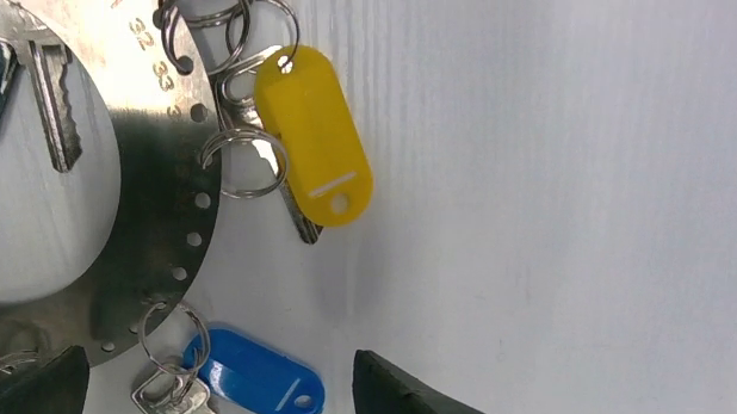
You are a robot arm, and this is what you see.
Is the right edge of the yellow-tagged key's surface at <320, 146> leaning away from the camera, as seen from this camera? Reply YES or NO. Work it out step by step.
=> Normal (right, down, forward): (0.29, 0.21, -0.93)
Result: YES
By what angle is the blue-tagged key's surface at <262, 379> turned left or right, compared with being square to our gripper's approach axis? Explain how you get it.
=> Normal (right, down, forward): (0.26, 0.19, -0.95)
Fingers: (-0.16, -0.66, 0.73)
Result: right by 2°
